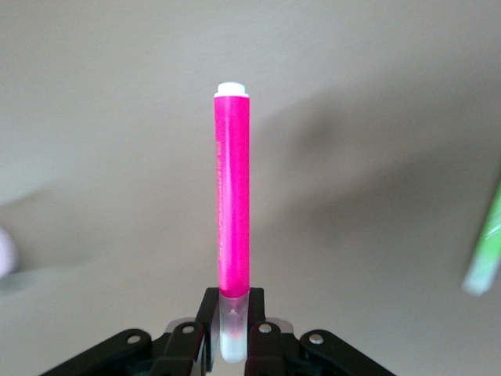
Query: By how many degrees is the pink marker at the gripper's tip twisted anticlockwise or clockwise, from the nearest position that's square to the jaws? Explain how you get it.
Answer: Ends: lower [234, 362]; upper [233, 82]
Axis, upper to lower (right, down, forward): (0.00, 0.99, 0.10)
Fingers: (0.01, -0.08, 1.00)
Result: 1 degree clockwise
